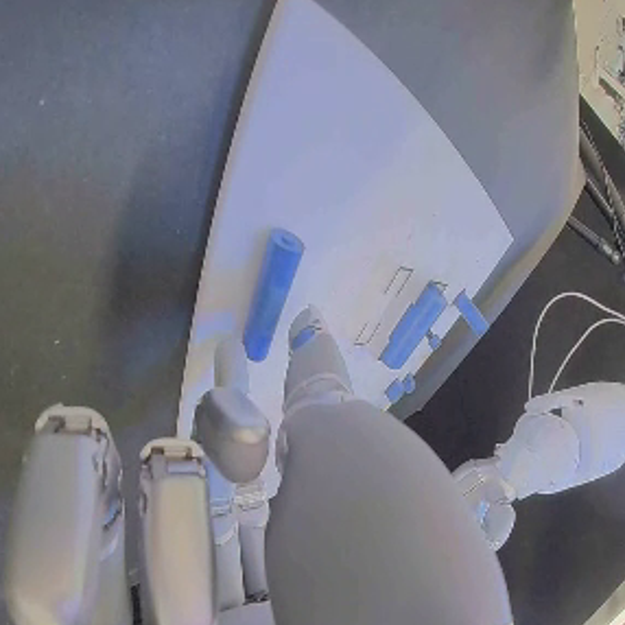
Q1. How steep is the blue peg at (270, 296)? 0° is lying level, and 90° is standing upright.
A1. 1°

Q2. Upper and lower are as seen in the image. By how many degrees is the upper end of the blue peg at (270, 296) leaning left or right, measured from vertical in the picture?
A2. 18° right

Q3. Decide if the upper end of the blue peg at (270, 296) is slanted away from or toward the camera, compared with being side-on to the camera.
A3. Toward

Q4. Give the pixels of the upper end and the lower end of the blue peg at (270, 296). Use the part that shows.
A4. (291, 232) and (250, 359)

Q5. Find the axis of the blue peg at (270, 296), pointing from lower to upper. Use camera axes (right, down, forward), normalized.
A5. (0.40, -0.76, -0.51)

